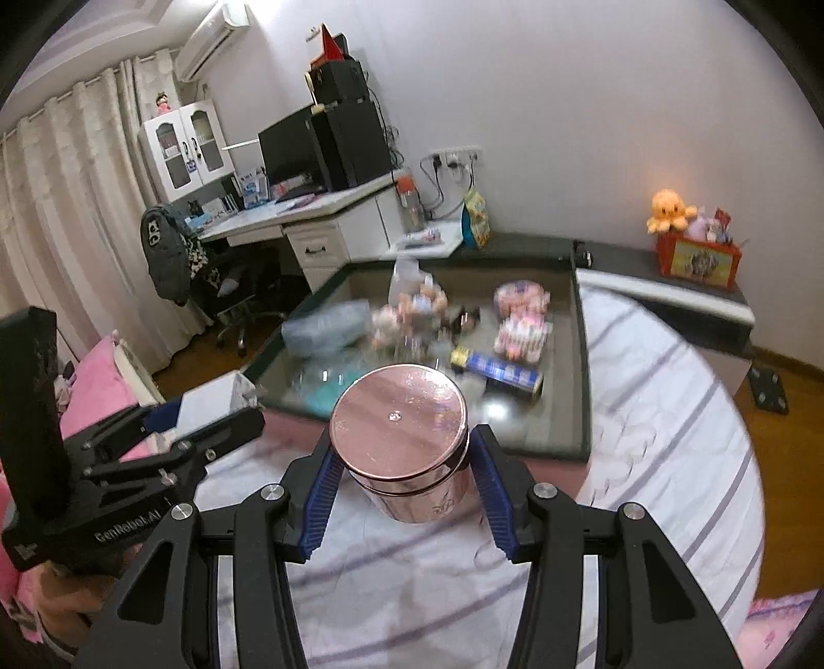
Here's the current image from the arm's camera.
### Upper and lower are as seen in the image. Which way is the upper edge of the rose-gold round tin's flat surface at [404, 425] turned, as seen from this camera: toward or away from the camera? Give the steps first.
Normal (right, down, forward): (-0.18, -0.65, -0.73)
Result: away

